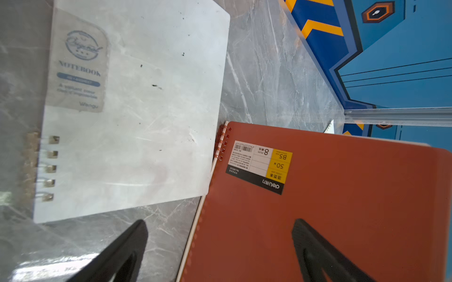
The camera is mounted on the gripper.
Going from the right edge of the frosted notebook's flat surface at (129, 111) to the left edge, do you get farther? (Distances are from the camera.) no
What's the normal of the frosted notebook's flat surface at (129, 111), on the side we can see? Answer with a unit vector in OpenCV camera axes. x=0.66, y=0.11, z=-0.74
